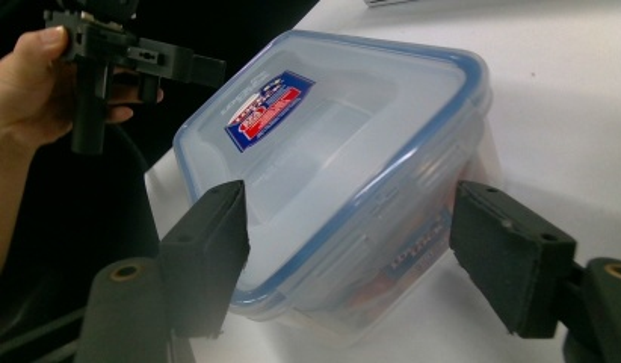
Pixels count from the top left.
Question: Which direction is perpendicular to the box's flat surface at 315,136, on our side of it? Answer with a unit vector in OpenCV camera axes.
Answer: (-0.56, -0.55, -0.61)

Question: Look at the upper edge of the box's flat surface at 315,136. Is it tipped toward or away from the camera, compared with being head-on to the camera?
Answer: away from the camera

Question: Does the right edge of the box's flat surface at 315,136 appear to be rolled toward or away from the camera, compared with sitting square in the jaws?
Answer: toward the camera

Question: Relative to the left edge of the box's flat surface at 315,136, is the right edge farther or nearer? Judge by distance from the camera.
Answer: nearer

